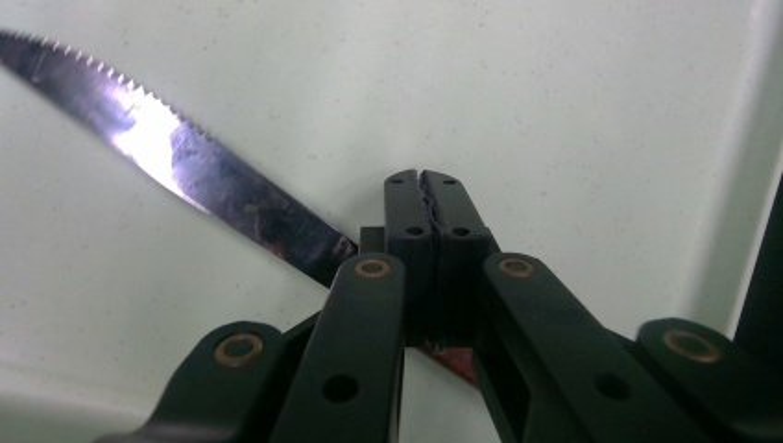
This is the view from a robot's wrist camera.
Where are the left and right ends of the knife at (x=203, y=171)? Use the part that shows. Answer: (x=0, y=30) and (x=342, y=268)
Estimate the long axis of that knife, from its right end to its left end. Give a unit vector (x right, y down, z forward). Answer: x=-0.79, y=-0.59, z=-0.19
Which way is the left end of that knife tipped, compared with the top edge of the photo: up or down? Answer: up
